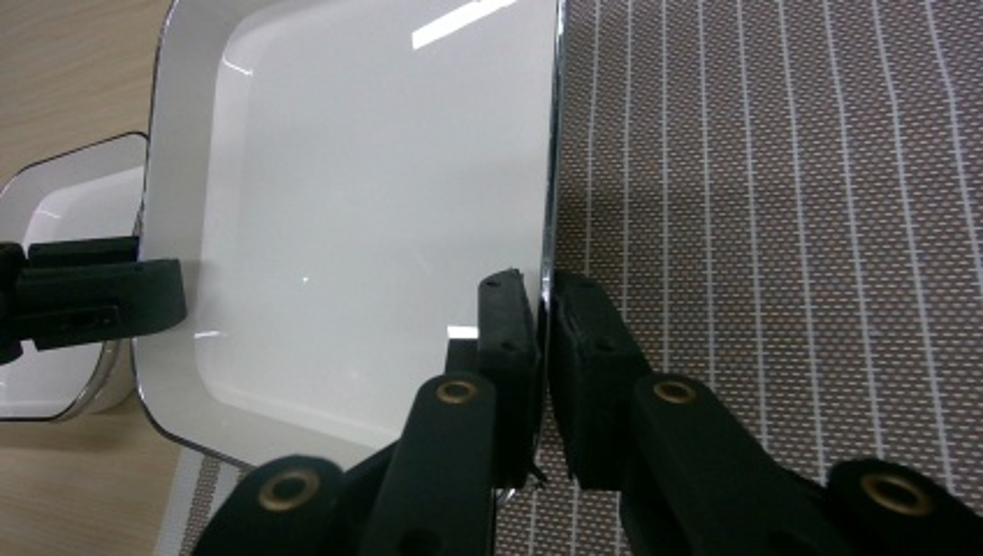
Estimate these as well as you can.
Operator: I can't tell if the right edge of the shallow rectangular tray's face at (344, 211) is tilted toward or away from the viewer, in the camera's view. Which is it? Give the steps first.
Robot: Normal (right, down, forward): x=-0.41, y=-0.10, z=-0.91
Result: Toward the viewer.
